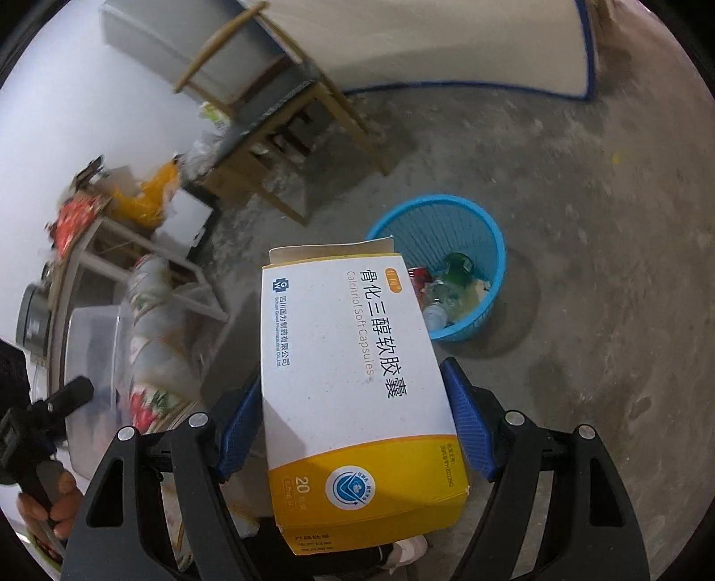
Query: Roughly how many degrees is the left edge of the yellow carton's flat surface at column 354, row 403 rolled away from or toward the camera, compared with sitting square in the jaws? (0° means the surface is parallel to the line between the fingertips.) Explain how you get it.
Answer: Normal (right, down, forward): [0.05, -0.59, -0.81]
Line between the fingertips: [1.00, 0.00, 0.01]
Result: 2 deg toward the camera
